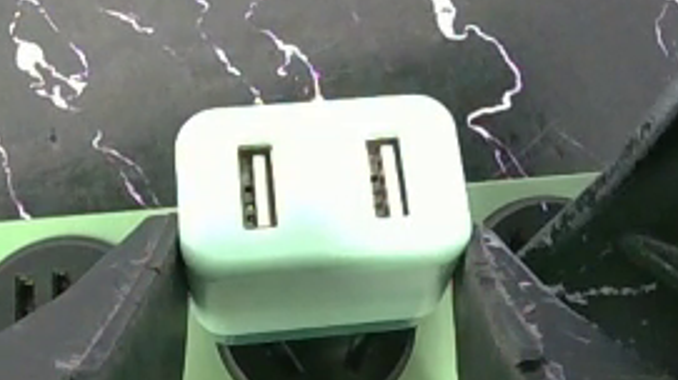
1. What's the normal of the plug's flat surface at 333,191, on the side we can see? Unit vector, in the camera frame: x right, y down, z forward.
(0.07, -0.33, -0.94)
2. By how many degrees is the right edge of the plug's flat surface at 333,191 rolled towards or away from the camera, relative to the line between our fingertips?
3° away from the camera
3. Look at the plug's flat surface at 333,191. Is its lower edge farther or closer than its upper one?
Closer
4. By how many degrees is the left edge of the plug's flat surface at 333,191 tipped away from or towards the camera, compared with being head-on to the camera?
4° towards the camera
